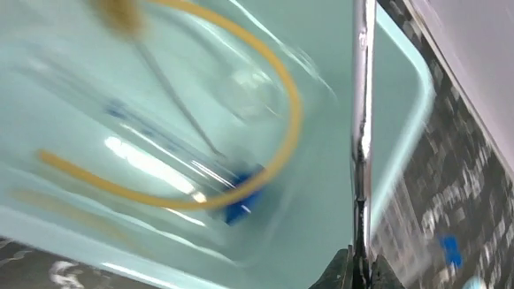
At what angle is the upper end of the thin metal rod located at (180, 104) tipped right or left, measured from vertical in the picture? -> 36° left
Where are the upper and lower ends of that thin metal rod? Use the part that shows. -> (136, 42) and (219, 158)
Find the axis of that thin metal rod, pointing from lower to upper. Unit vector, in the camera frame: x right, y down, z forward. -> (-0.52, -0.83, -0.20)
